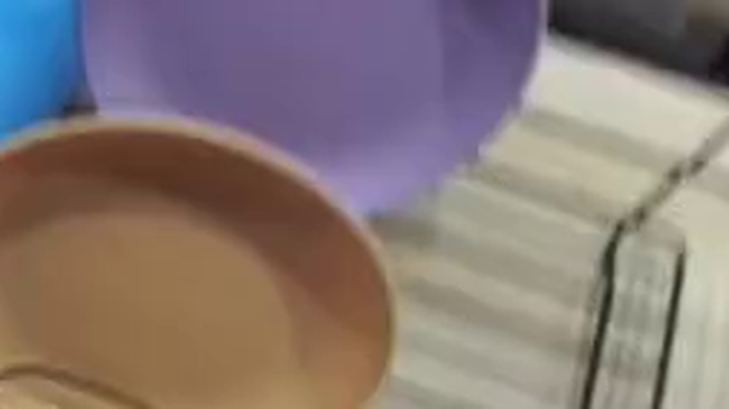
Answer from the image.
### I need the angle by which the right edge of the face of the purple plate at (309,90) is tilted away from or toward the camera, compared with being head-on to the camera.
4 degrees toward

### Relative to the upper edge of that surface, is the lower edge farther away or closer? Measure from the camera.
farther away

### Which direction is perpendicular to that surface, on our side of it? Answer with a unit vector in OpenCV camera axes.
(-0.03, 0.52, -0.85)

